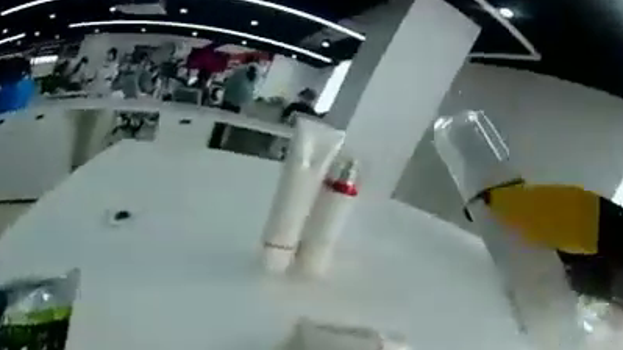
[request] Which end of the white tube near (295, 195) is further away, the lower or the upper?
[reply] Lower
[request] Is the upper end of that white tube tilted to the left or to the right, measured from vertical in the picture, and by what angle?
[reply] 19° right
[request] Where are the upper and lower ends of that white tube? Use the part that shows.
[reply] (322, 122) and (271, 271)
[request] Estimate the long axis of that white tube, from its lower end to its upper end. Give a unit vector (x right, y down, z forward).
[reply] [0.32, -0.94, -0.15]
